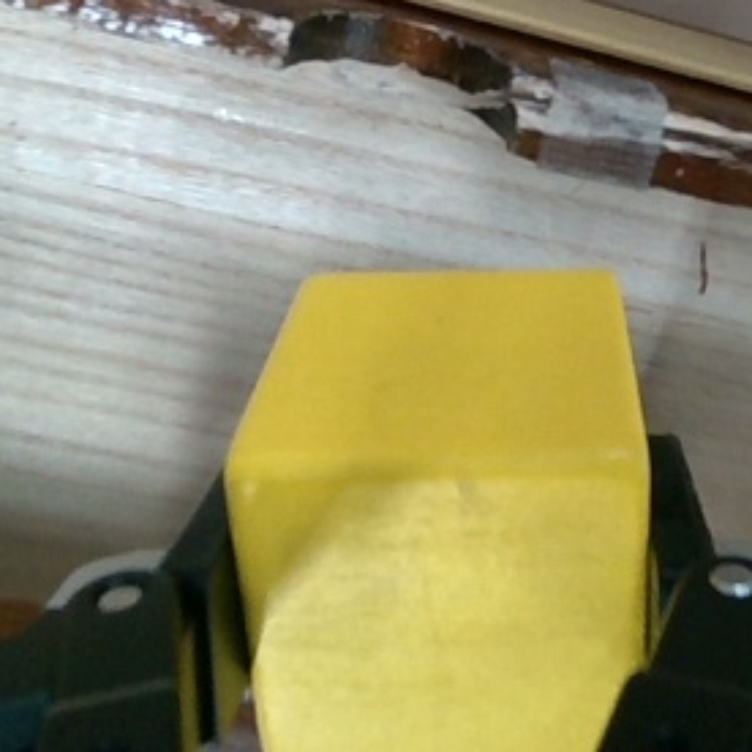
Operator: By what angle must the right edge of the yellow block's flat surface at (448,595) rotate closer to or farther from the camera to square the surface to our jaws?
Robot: 0 degrees
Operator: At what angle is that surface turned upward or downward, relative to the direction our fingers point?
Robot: 10 degrees down
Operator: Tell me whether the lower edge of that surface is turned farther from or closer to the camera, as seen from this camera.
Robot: farther
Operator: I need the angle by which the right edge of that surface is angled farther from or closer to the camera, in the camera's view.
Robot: 4 degrees closer
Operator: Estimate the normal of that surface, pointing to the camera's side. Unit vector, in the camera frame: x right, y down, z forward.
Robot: [-0.11, 0.52, -0.85]
